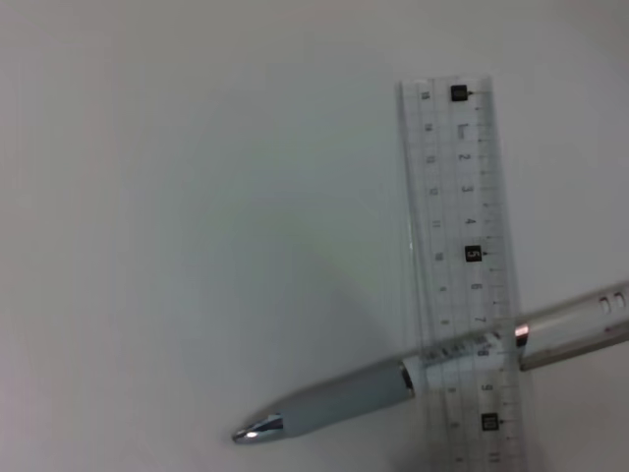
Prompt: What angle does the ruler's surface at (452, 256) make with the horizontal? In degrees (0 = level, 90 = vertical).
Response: 4°

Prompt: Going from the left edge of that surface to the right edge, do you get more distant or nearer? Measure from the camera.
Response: more distant

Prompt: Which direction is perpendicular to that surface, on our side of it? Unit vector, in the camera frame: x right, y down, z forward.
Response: x=0.10, y=-0.04, z=-0.99

